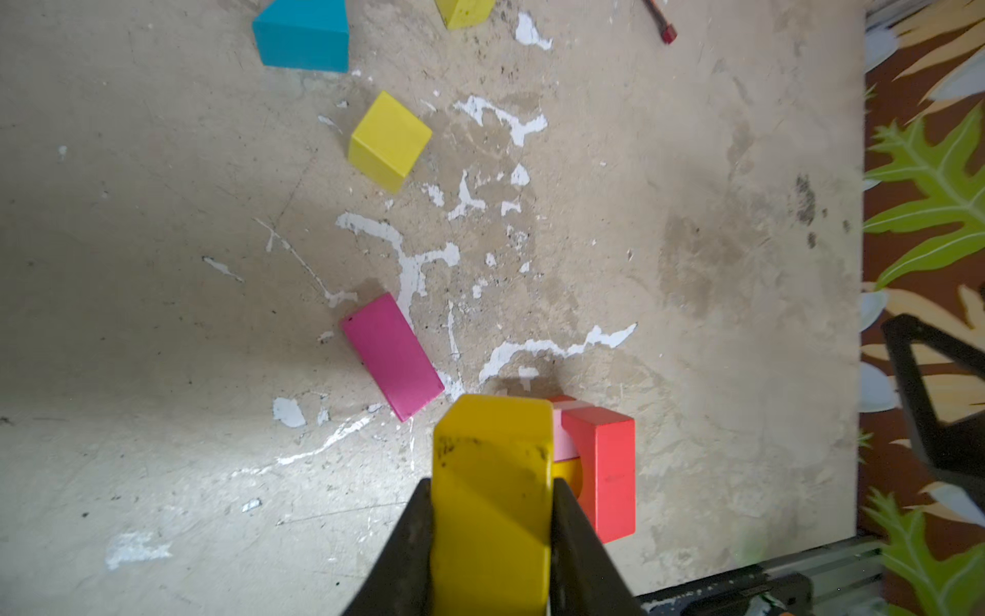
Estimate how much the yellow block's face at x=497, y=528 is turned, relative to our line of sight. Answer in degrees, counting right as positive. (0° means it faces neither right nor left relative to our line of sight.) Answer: -4
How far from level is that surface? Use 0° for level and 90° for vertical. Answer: 30 degrees.
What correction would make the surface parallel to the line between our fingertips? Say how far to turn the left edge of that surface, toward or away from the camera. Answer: Turn it 5 degrees toward the camera.
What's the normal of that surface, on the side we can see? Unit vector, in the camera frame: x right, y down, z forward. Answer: [-0.06, 0.00, -1.00]
